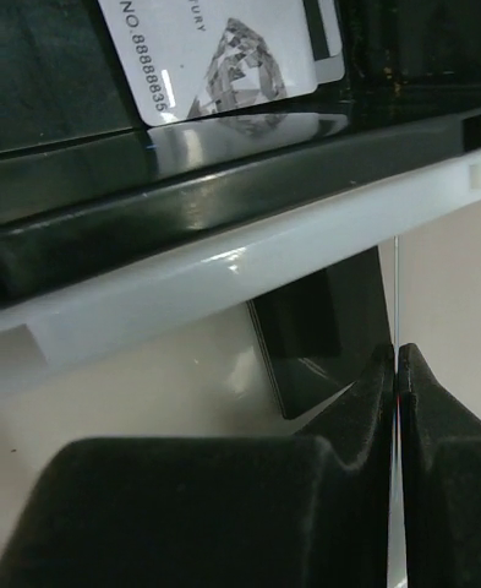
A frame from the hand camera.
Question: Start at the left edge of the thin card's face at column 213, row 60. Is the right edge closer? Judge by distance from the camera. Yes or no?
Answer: No

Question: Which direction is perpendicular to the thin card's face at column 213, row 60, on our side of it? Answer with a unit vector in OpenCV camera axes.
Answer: [0.39, 0.27, -0.88]

